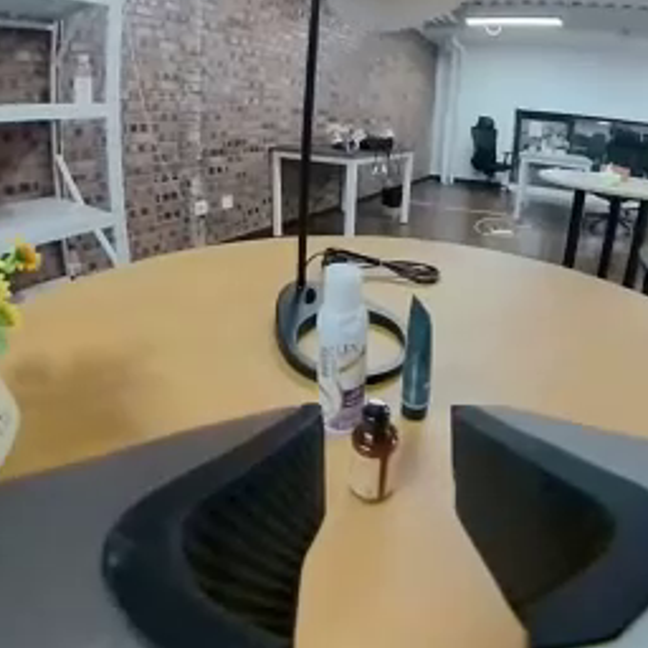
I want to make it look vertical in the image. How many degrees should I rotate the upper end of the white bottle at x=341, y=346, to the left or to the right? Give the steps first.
Ends: upper x=342, y=264; lower x=342, y=431
Result: 0 deg
